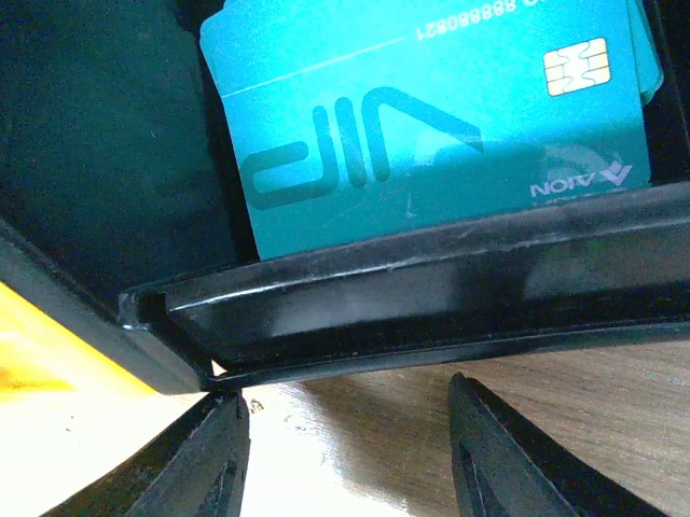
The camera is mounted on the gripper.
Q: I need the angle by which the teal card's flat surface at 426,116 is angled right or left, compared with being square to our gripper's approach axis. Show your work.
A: Normal (right, down, forward): (-0.21, 0.13, -0.97)
Fingers: (0.00, -0.44, 0.90)
Result: 13 deg left
